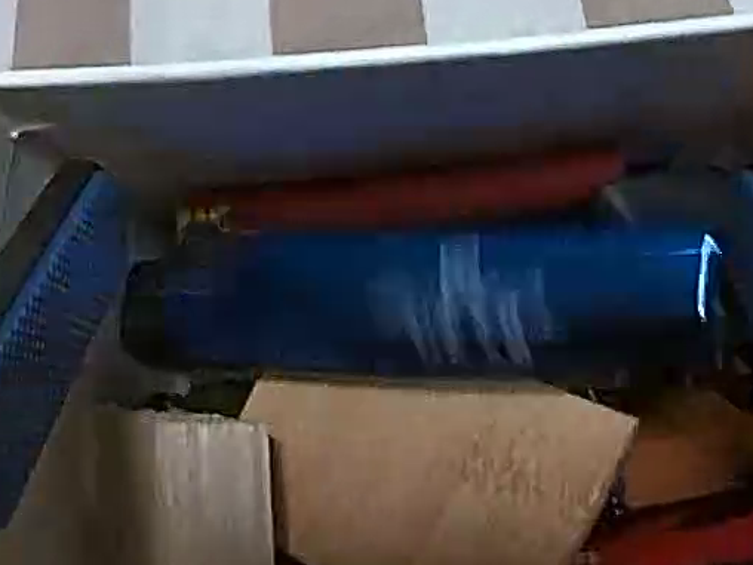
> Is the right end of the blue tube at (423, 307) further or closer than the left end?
closer
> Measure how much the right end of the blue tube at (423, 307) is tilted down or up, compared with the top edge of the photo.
0 deg
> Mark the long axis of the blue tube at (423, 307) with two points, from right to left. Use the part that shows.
(723, 294) and (123, 291)
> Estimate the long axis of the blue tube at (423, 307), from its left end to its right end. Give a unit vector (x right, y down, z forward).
x=0.95, y=0.01, z=-0.30
